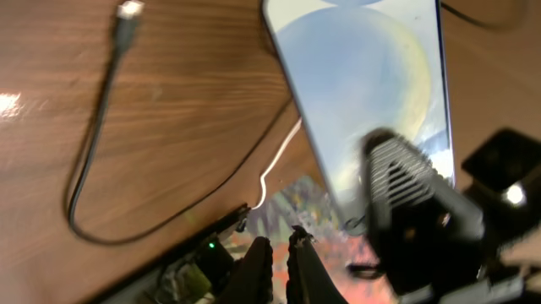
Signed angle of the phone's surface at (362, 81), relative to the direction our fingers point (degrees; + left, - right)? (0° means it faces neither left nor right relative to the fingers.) -15
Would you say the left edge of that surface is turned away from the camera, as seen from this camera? No
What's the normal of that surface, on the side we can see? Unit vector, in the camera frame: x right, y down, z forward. [0.25, 0.30, -0.92]
